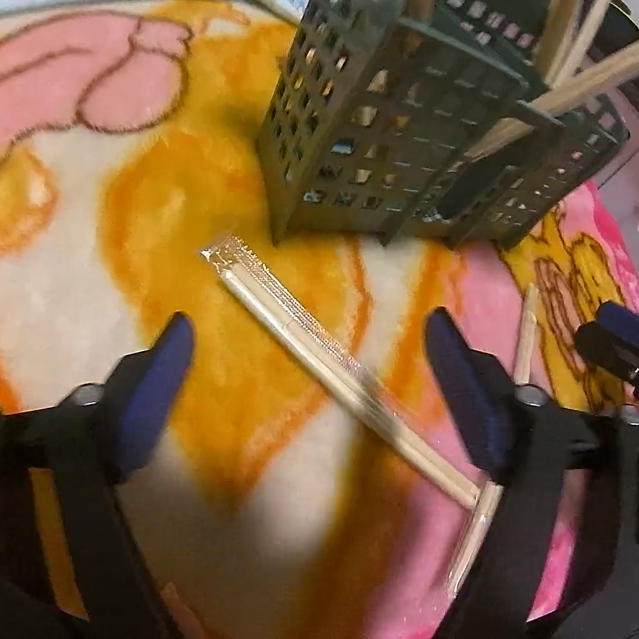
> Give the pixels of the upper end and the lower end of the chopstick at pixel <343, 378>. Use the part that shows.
<217, 239> and <475, 505>
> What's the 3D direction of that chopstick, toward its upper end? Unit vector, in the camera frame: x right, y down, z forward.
x=-0.68, y=-0.74, z=0.00
